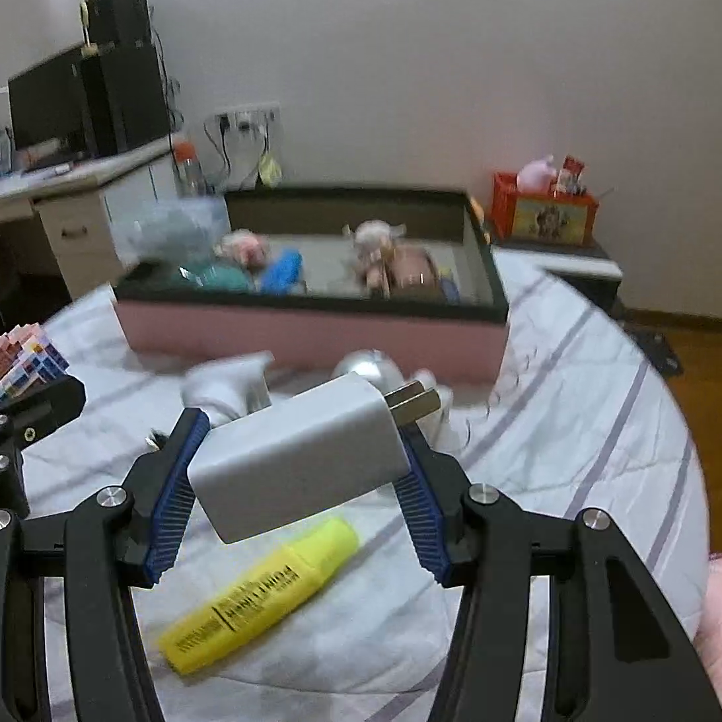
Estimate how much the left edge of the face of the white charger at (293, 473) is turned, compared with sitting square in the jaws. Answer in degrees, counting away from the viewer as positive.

-8

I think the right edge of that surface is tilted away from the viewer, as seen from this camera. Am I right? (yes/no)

yes

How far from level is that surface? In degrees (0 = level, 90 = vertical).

59 deg

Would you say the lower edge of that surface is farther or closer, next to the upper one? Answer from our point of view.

farther

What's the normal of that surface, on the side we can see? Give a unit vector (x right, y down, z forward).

[0.30, 0.13, -0.95]

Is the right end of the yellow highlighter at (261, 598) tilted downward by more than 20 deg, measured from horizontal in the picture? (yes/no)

no

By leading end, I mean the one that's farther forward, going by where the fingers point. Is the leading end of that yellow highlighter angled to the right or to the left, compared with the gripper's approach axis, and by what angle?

right by 51 deg

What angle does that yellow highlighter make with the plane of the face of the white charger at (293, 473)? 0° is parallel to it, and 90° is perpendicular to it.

25 deg

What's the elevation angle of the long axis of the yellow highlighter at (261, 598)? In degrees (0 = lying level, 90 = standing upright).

1 deg

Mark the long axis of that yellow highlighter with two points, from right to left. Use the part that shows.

(350, 525) and (167, 660)

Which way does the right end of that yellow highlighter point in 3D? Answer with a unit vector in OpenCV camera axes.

[0.65, -0.48, 0.58]

